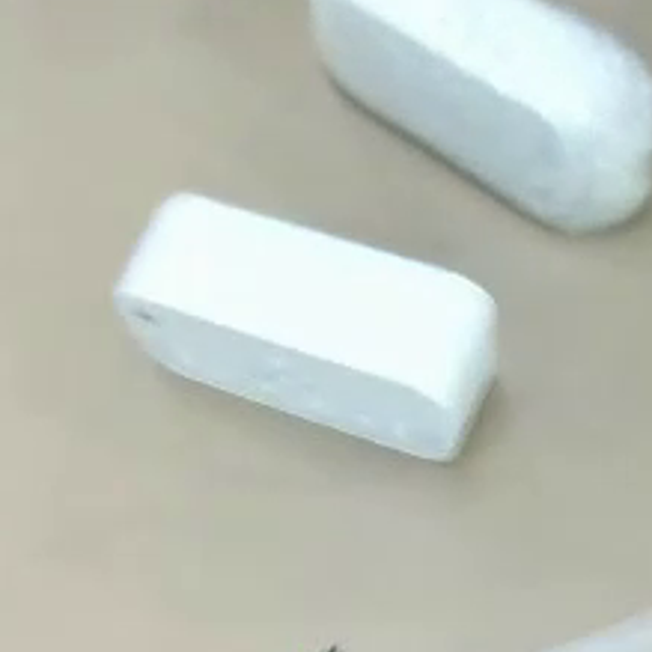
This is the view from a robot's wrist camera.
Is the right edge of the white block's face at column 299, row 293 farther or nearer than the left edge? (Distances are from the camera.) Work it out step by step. Normal (right, down, forward): x=-0.13, y=-0.49, z=-0.86
Result: Nearer
